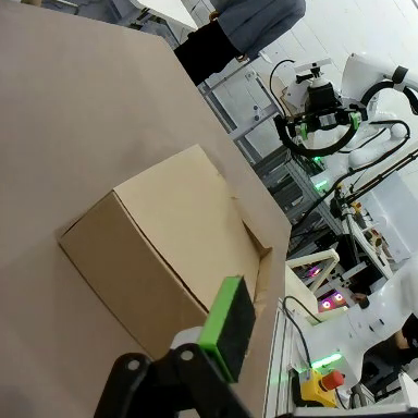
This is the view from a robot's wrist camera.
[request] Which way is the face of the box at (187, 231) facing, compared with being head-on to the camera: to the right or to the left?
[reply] Right.
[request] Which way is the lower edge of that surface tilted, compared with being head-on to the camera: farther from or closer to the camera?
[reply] Closer.
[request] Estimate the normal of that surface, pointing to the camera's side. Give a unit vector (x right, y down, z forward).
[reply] (0.79, -0.50, -0.36)
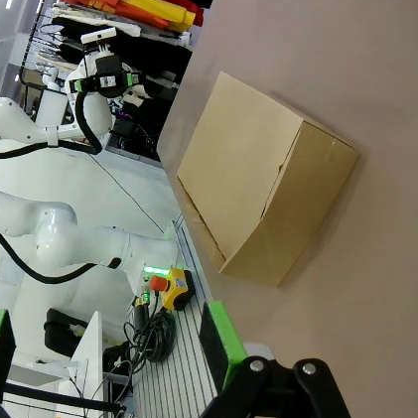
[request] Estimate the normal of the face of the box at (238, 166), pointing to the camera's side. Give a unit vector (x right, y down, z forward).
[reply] (-0.87, -0.23, -0.44)
